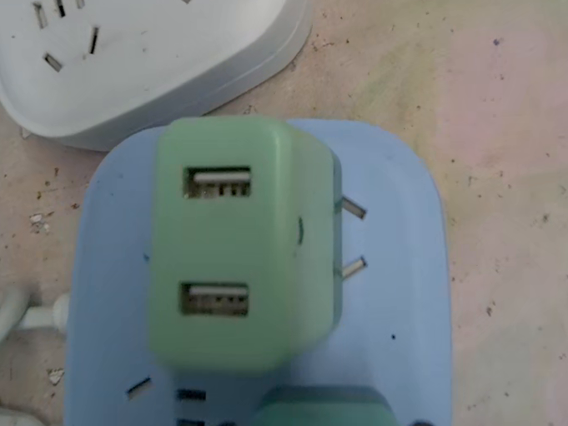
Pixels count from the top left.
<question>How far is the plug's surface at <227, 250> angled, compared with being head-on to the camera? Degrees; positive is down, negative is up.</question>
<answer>4</answer>
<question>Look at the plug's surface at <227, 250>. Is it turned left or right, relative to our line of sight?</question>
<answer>Left.</answer>
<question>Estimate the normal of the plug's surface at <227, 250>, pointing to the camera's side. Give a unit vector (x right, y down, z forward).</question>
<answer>(-0.23, 0.02, -0.97)</answer>
